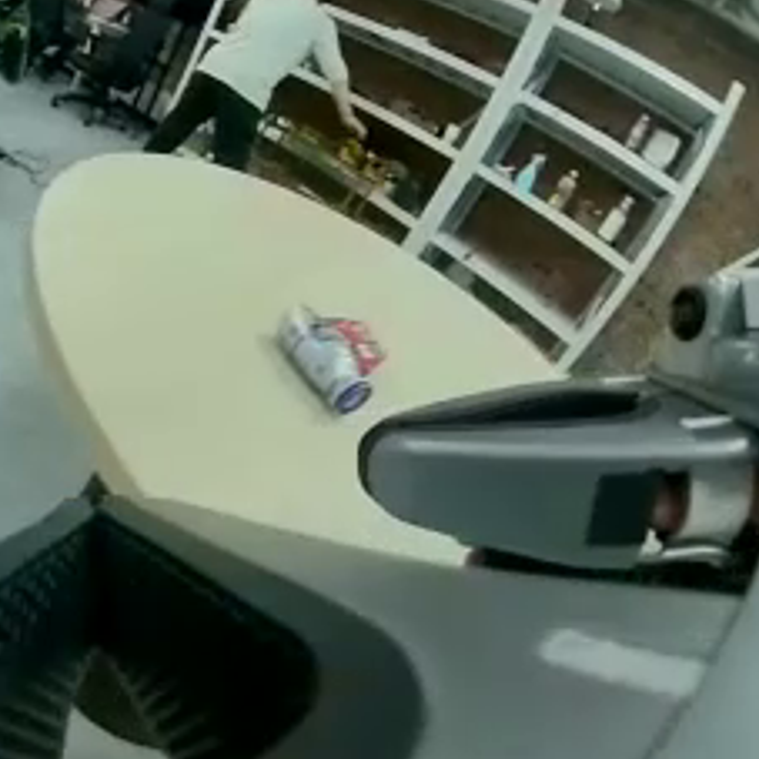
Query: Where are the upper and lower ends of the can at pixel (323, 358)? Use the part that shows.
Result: (286, 313) and (359, 405)
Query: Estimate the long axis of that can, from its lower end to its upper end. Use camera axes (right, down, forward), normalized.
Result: (-0.59, -0.71, 0.38)
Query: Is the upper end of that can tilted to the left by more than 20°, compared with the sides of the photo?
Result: Yes.
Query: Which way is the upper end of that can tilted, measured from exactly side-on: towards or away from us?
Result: Away from us.
